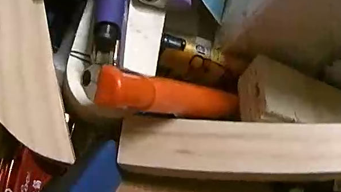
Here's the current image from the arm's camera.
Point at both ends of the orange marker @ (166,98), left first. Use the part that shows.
(95,87) and (238,107)

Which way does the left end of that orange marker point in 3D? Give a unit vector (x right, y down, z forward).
x=-0.67, y=-0.09, z=-0.73

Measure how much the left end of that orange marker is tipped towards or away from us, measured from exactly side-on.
Towards by 49°.

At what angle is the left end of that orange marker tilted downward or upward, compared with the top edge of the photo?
Up by 8°.

